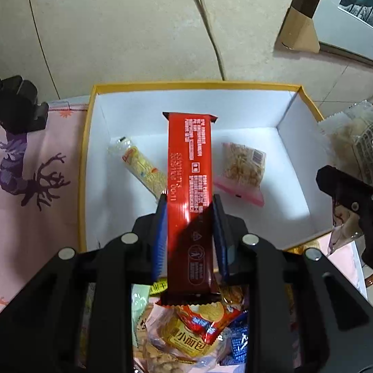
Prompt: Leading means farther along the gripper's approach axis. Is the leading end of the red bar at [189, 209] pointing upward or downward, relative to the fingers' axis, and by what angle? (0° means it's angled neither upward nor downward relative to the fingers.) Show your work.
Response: Ends: upper [188, 112]; lower [190, 305]
Axis, lower to upper (right, down, forward): (0.00, -0.99, 0.11)
Fingers: (0.00, -0.44, 0.90)
Result: upward by 58 degrees

